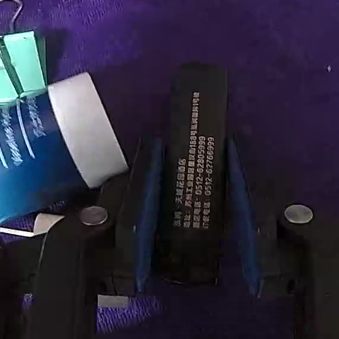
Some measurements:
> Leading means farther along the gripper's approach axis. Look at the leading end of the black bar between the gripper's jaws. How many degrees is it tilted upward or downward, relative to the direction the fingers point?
Upward by 45 deg
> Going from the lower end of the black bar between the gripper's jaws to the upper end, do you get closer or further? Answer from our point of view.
Further
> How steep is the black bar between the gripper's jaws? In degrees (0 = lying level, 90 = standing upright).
1 deg
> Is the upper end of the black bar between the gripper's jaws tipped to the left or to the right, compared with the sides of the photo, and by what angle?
To the right by 4 deg
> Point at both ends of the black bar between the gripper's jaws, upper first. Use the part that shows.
(203, 64) and (187, 284)
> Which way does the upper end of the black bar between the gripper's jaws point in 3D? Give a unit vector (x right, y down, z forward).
x=0.10, y=-0.98, z=0.20
